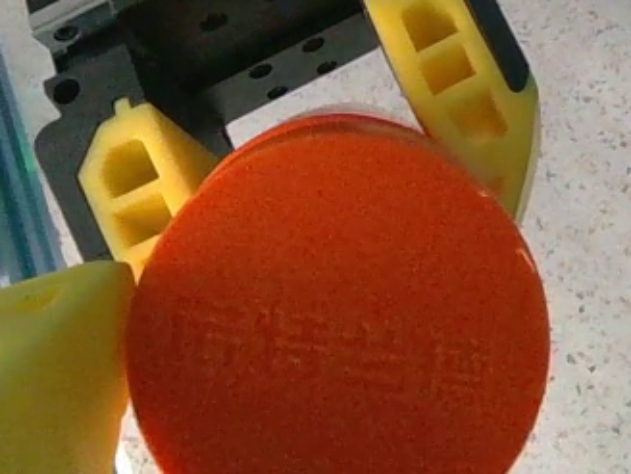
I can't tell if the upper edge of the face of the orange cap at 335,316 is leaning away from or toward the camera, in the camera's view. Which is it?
toward
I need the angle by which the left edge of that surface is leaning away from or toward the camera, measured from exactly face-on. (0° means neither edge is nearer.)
away by 1°
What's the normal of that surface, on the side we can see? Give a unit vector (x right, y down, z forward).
(-0.05, 0.13, -0.99)
